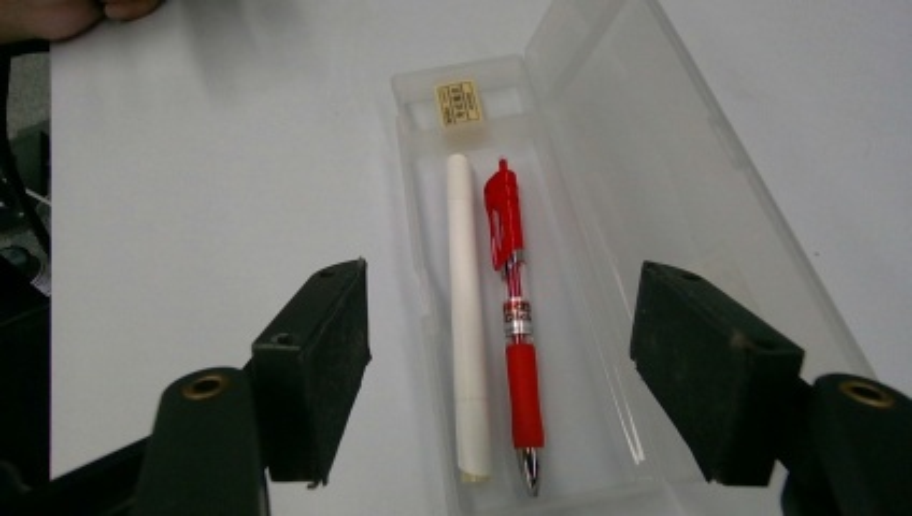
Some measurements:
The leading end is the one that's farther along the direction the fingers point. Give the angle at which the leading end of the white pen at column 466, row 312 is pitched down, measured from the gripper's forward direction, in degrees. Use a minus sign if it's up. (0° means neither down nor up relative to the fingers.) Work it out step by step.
Ends: upper column 457, row 155; lower column 476, row 480
Axis, lower to upper (right, down, forward): x=-0.05, y=-0.89, z=0.45
Fingers: x=-0.01, y=-0.31, z=0.95
Result: -46
